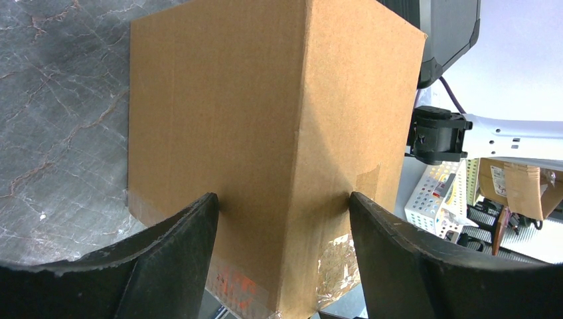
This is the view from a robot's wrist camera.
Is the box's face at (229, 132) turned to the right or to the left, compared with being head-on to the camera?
left

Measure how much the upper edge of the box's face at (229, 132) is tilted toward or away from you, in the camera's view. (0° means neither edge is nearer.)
0 deg

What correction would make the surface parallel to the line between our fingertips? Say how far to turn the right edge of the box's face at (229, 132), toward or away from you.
turn it away from me by 44 deg

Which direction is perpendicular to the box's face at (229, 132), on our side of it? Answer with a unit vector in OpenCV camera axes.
[-0.70, 0.06, -0.71]

